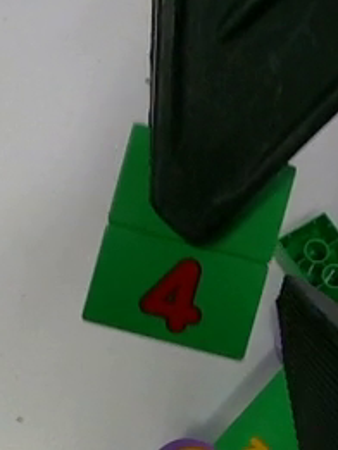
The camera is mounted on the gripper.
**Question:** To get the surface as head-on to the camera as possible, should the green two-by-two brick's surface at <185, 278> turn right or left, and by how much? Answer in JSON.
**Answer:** {"turn": "left", "degrees": 1}

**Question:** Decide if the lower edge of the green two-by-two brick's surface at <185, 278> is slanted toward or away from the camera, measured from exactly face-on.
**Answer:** Away.

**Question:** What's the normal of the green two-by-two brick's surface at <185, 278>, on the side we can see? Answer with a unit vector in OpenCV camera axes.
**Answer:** [0.00, 0.10, -0.99]

